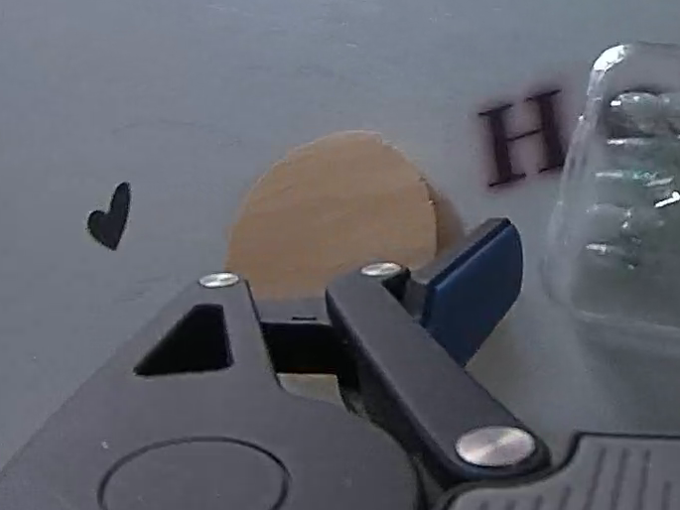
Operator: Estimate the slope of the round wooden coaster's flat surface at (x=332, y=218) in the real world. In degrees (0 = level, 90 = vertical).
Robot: 1 degree
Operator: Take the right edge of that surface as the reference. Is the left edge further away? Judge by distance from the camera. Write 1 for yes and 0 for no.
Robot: 1
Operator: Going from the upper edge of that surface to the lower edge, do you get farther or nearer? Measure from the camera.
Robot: nearer
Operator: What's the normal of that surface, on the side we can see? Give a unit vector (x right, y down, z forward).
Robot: [-0.51, -0.31, -0.80]
